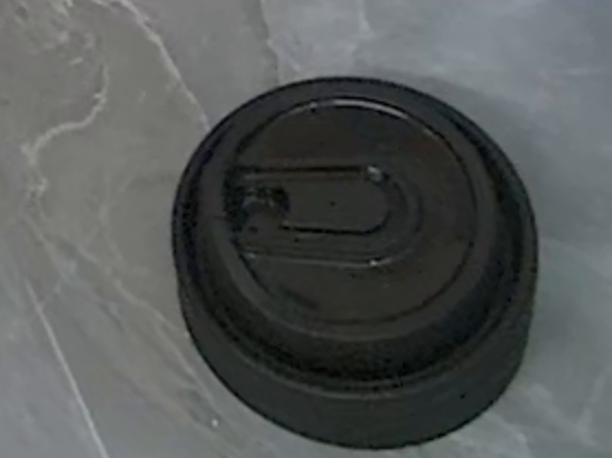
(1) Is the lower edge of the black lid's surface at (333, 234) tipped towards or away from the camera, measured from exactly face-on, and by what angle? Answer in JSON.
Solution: {"direction": "towards", "degrees": 28}
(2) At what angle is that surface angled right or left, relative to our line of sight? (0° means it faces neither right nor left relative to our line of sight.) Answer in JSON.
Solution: {"direction": "right", "degrees": 1}
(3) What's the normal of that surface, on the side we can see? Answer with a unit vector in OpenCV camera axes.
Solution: x=0.00, y=-0.47, z=-0.88
